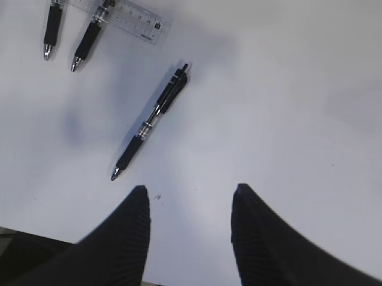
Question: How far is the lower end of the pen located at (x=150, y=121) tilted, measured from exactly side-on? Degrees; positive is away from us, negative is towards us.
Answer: 7

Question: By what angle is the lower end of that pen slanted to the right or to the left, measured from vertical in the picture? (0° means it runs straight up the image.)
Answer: 35 degrees to the left.

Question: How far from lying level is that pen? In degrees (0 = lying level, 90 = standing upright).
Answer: 0 degrees.

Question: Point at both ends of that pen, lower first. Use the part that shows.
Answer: (x=111, y=179) and (x=189, y=65)

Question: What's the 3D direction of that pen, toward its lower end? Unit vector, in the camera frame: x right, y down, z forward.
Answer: [-0.57, 0.82, 0.09]

